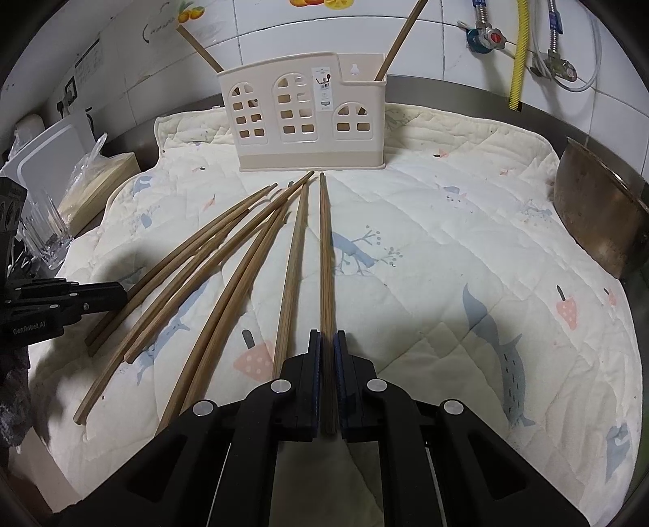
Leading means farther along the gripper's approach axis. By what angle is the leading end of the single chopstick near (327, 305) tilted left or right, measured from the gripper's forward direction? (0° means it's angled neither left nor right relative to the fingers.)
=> 0°.
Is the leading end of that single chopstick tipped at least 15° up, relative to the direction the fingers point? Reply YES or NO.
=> YES
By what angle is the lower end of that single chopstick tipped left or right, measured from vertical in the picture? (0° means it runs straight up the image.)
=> 1° right.
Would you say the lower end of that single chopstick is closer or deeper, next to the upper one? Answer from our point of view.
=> Closer.
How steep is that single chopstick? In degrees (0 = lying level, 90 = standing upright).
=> 0°.
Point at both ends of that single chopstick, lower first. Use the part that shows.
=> (328, 435) and (324, 173)
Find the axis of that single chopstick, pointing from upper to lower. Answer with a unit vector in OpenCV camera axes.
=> [0.01, 0.71, -0.71]
